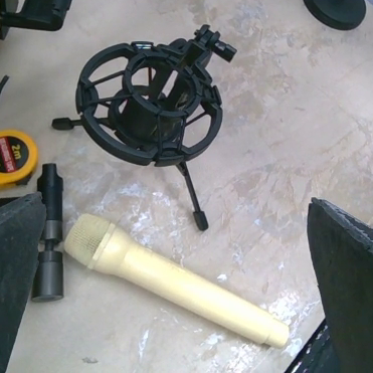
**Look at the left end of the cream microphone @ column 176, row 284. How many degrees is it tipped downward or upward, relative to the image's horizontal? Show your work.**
Ends: left column 71, row 228; right column 286, row 342
Result: up by 28°

